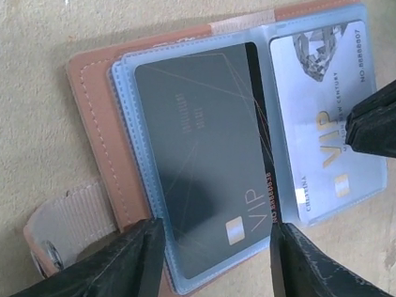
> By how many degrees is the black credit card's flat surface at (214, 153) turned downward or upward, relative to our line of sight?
down by 5 degrees
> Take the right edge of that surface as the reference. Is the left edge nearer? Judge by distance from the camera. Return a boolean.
true
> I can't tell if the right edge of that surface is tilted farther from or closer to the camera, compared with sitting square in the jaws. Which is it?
farther
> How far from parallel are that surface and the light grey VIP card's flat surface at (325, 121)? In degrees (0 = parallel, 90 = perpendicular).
11 degrees
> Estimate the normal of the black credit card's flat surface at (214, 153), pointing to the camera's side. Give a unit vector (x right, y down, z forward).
(0.54, 0.06, -0.84)
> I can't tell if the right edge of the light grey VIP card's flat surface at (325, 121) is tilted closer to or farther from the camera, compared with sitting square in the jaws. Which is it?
farther
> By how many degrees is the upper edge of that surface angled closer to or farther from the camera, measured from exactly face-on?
closer by 6 degrees
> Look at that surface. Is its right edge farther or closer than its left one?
farther
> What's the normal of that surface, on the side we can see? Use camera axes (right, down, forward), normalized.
(0.38, 0.13, -0.91)
